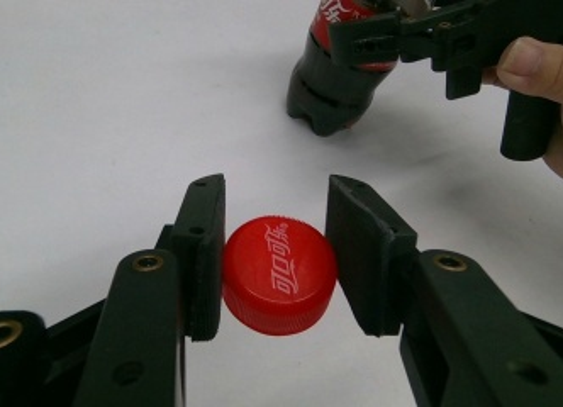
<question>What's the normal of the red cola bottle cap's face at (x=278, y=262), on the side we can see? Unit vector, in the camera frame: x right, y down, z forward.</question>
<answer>(0.15, -0.63, -0.76)</answer>
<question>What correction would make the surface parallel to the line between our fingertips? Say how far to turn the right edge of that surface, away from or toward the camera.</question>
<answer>Turn it toward the camera by 5°.</answer>
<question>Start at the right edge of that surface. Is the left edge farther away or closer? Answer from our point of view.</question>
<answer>Closer.</answer>
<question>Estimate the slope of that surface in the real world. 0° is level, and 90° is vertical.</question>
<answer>12°.</answer>
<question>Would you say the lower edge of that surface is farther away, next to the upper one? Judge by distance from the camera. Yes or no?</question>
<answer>No.</answer>
